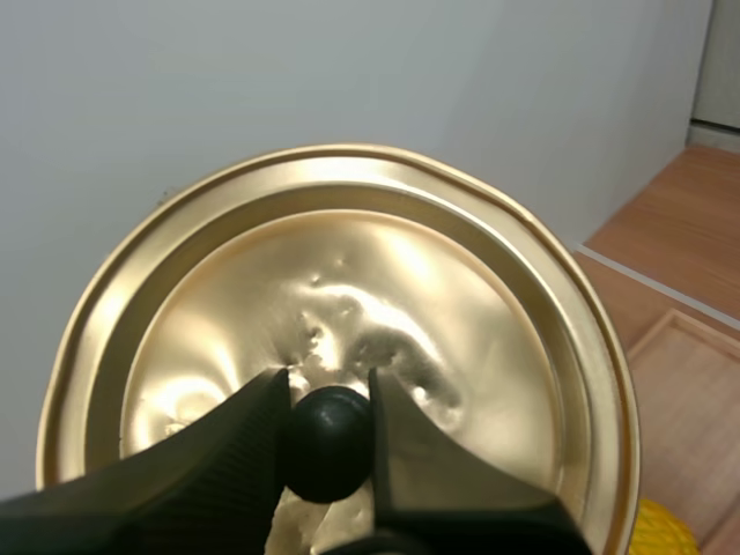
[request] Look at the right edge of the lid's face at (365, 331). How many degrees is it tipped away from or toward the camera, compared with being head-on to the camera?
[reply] 5° toward the camera
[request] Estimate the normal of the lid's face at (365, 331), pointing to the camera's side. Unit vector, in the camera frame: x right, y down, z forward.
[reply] x=-0.08, y=-0.11, z=-0.99
